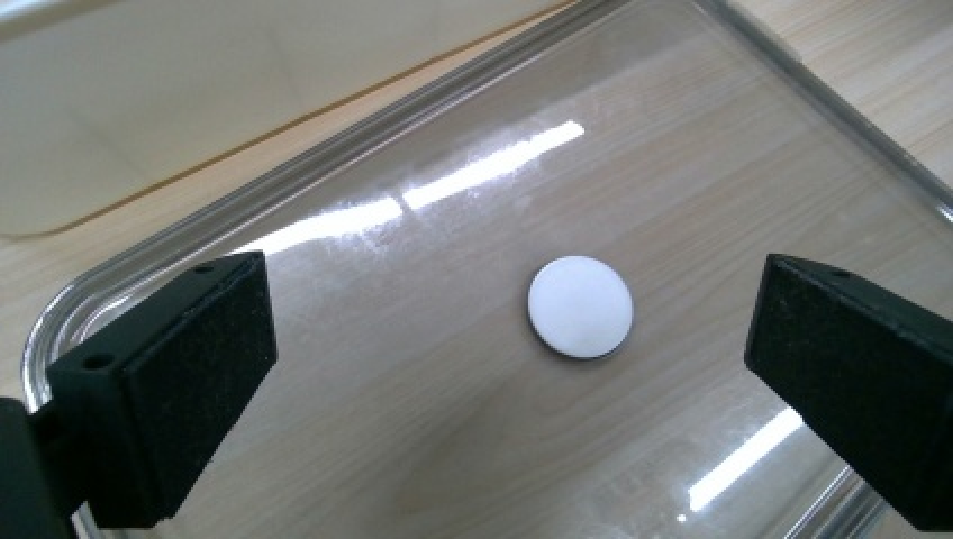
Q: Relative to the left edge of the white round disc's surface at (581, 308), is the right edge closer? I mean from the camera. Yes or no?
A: no
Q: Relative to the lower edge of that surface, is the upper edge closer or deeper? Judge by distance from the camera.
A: deeper
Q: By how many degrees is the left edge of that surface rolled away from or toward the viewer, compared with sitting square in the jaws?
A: 4° toward
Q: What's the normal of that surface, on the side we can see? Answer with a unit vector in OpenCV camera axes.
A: x=0.07, y=-0.34, z=-0.94
